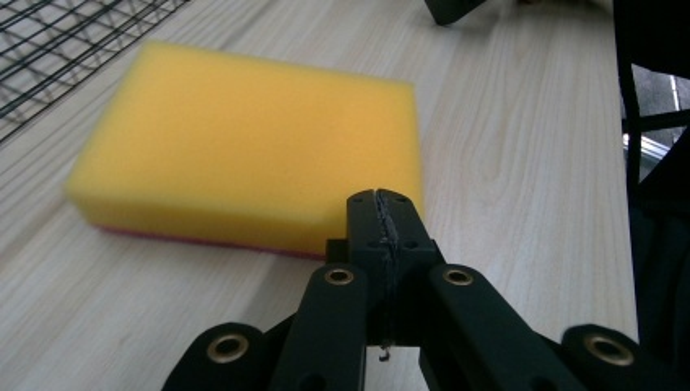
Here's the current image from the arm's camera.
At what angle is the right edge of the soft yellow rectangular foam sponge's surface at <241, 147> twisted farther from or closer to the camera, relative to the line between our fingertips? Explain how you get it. Normal (right, down, forward): [0.20, -0.49, -0.85]
Line between the fingertips: [1.00, 0.00, 0.00]
Result: 12 deg farther
